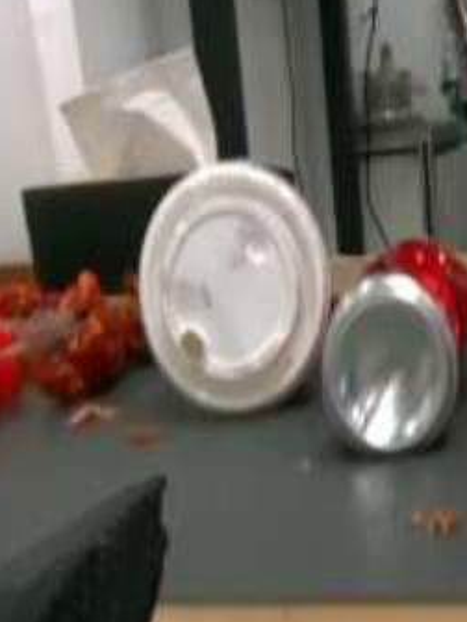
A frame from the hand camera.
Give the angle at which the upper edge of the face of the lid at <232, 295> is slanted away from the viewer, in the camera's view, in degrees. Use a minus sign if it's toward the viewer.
5

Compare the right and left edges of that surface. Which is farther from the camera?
the left edge

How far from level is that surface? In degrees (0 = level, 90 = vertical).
76°

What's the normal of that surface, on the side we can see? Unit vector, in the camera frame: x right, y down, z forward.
[-0.18, -0.07, -0.98]

